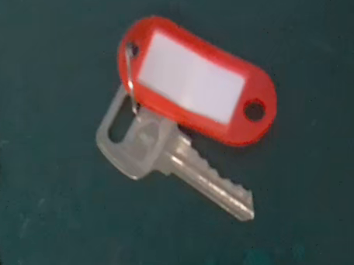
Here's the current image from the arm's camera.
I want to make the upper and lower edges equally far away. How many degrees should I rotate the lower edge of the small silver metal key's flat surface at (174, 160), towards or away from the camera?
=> Turn it away from the camera by 10°
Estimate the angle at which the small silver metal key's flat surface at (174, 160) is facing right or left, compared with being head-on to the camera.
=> Left by 4°
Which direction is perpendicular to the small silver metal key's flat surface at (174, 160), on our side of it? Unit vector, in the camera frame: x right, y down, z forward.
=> x=-0.06, y=-0.21, z=-0.98
